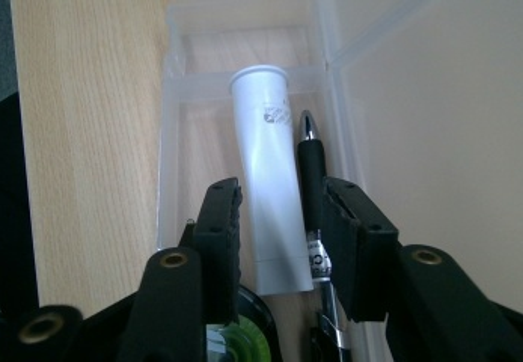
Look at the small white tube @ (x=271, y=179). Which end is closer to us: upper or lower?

lower

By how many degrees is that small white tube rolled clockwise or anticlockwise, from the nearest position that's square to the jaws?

7° anticlockwise

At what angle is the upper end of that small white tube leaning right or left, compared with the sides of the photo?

6° left

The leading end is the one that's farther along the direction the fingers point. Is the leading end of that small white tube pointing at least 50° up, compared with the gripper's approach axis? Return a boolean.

true

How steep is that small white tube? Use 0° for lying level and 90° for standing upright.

4°

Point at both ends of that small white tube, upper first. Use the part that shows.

(x=258, y=66) and (x=284, y=292)

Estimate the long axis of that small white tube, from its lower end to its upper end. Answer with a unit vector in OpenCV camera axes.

(-0.10, -0.97, 0.23)

